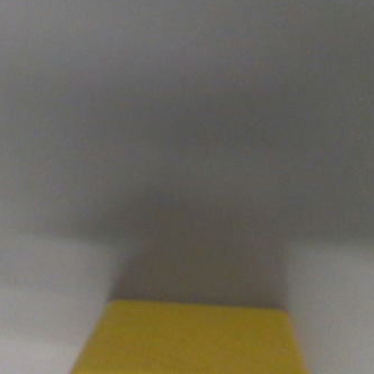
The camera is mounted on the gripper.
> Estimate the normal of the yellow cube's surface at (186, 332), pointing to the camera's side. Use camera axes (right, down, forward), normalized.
x=0.06, y=-0.99, z=-0.15
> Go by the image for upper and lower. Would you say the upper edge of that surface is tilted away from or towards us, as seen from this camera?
away
